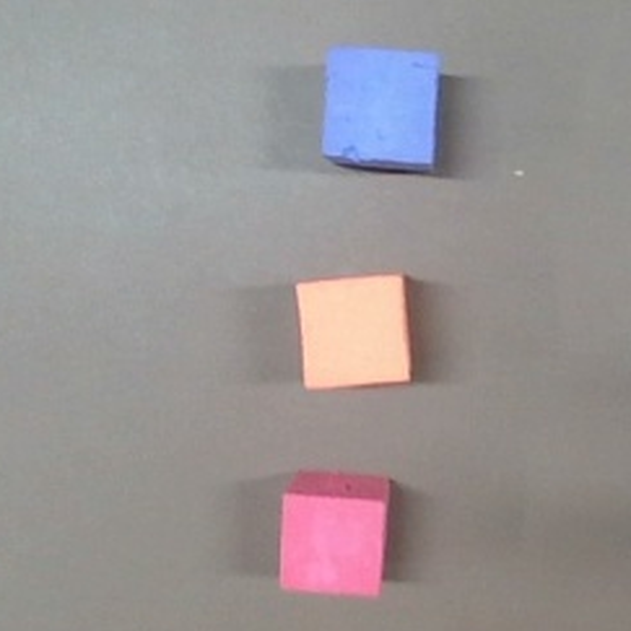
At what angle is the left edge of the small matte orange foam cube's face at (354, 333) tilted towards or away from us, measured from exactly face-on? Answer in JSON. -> {"direction": "away", "degrees": 5}
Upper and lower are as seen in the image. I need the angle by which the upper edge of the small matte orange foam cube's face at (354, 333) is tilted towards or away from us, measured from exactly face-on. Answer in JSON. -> {"direction": "towards", "degrees": 7}
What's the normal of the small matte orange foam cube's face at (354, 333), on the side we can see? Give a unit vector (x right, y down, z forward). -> x=-0.13, y=0.10, z=-0.99
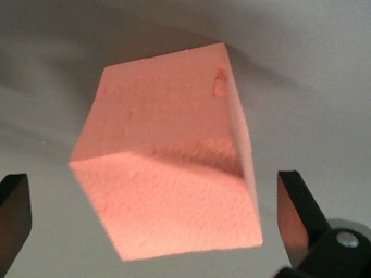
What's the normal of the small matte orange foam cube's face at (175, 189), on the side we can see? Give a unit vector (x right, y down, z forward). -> x=-0.06, y=0.67, z=-0.74
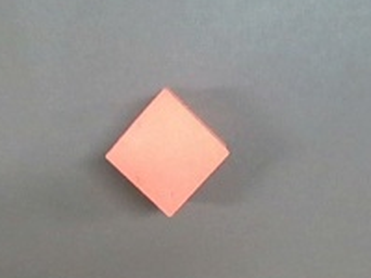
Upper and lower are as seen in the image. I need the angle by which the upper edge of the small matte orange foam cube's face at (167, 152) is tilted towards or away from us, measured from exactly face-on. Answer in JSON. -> {"direction": "towards", "degrees": 3}
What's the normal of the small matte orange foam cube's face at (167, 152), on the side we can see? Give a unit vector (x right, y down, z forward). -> x=-0.06, y=0.03, z=-1.00
